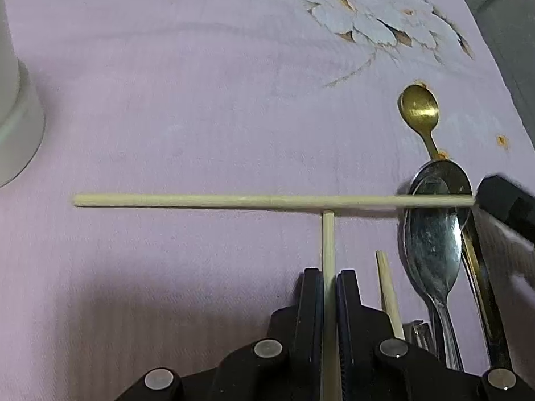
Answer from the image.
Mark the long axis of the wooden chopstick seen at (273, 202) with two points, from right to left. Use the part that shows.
(474, 202) and (73, 199)
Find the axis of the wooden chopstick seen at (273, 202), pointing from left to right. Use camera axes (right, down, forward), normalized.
(0.98, 0.01, 0.21)
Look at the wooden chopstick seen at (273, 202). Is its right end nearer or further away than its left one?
further away
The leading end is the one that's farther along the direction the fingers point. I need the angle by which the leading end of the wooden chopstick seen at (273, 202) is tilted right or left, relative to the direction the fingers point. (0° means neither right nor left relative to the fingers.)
right by 69°
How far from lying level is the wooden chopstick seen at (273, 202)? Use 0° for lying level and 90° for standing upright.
5°
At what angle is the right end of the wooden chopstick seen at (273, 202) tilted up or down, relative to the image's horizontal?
0°
